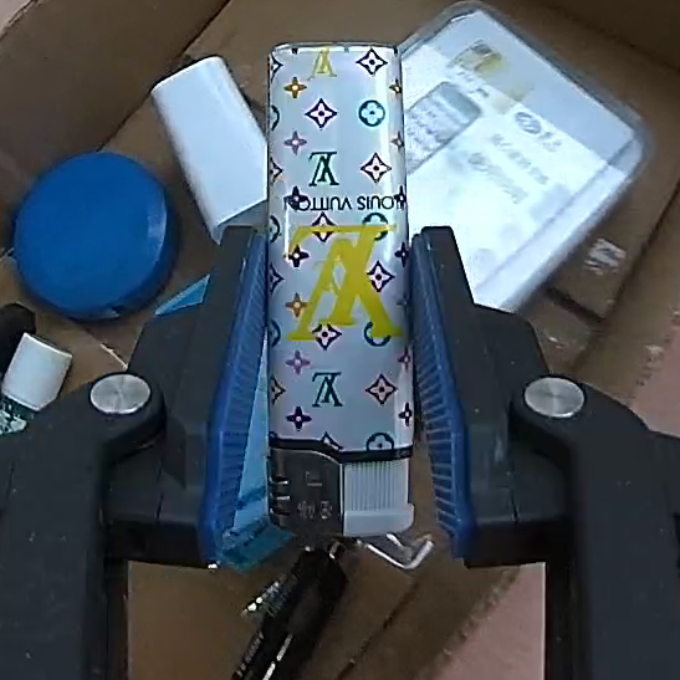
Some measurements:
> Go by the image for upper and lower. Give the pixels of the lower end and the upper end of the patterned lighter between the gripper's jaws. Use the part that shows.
(347, 539) and (329, 43)
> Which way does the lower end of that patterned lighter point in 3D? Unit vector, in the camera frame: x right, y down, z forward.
[0.03, 1.00, 0.00]
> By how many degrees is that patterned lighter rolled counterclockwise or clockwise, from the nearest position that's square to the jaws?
Counterclockwise by 2 degrees.
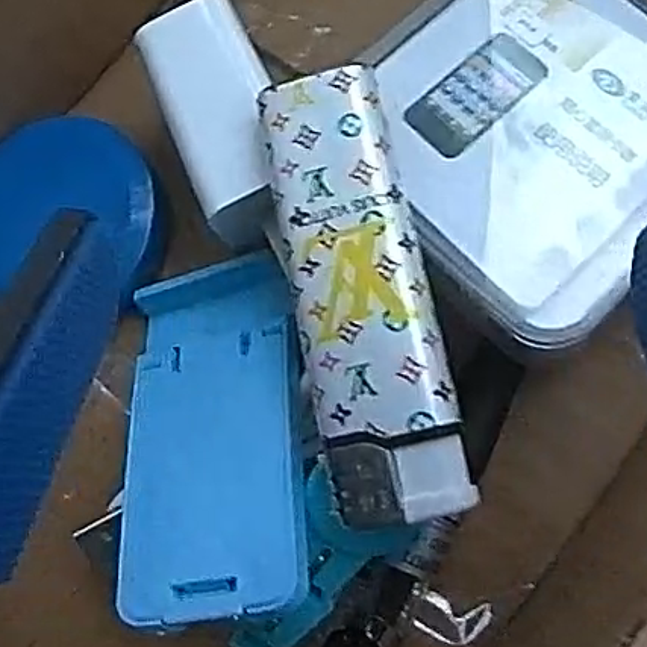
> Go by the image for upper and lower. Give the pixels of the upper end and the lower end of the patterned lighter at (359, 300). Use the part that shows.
(308, 74) and (414, 524)
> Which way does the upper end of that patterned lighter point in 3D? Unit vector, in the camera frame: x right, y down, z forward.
[-0.21, -0.96, 0.18]
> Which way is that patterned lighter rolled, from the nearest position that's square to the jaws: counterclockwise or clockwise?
Counterclockwise.
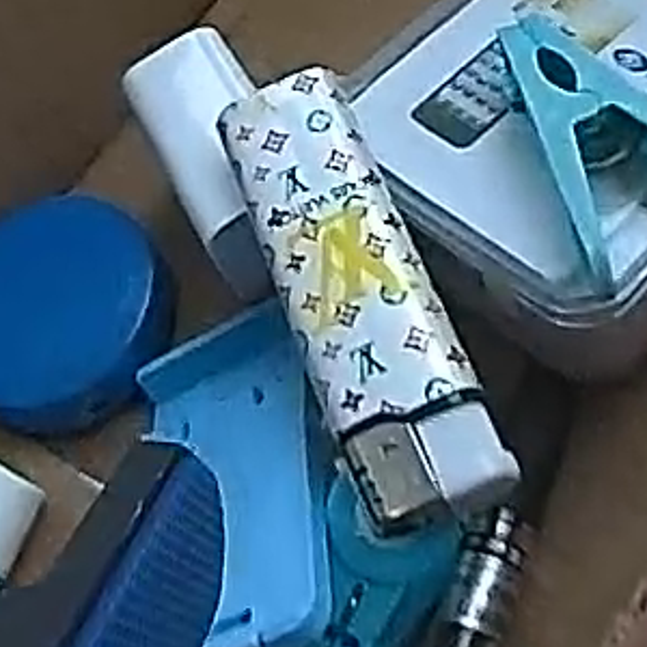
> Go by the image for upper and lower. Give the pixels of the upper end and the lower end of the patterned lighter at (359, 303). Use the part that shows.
(269, 84) and (455, 520)
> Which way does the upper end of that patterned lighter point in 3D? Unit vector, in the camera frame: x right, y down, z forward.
[-0.33, -0.82, 0.47]
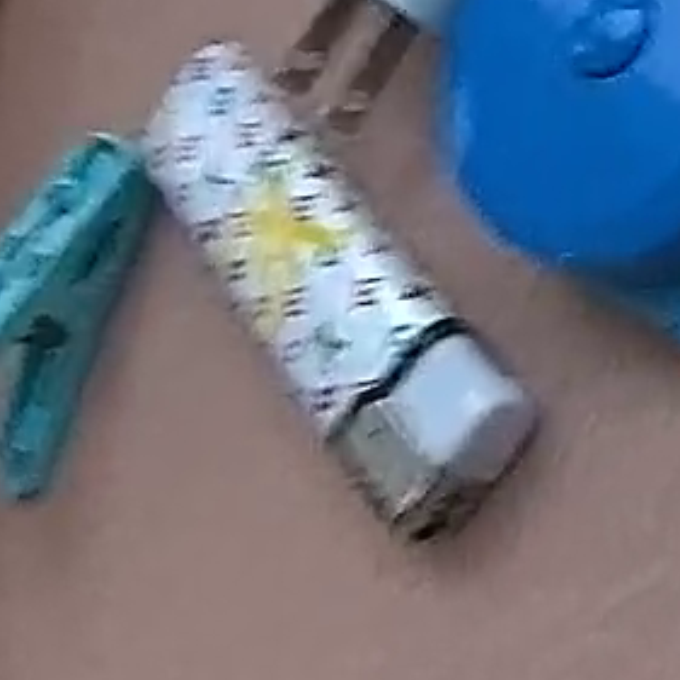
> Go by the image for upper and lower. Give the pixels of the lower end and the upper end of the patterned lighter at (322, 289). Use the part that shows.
(481, 503) and (176, 68)
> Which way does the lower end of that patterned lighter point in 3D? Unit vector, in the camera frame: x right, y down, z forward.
[0.46, 0.62, -0.63]
